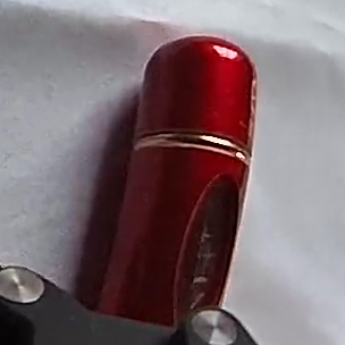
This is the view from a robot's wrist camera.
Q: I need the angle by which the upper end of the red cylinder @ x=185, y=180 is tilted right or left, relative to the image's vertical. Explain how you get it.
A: Ends: upper x=204, y=36; lower x=152, y=323
Result: 10° right
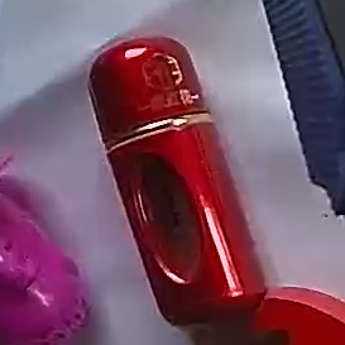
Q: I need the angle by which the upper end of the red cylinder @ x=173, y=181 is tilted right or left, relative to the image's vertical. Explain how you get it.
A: Ends: upper x=133, y=38; lower x=216, y=321
Result: 16° left
